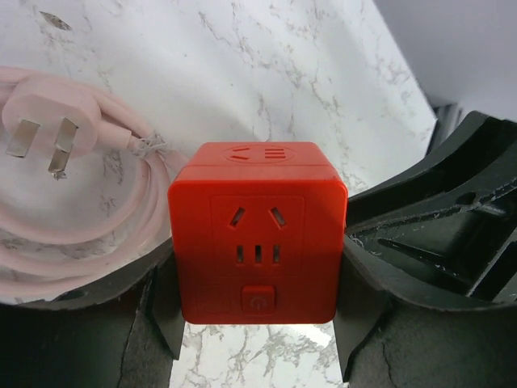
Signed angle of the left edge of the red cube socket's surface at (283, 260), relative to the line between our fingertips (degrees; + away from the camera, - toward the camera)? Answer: 0
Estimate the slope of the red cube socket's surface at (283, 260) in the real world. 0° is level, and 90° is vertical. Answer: 42°.
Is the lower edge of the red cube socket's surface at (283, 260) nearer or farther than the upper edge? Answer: Farther.
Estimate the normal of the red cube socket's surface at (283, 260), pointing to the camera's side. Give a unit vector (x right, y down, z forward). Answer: (-0.01, 0.32, -0.95)
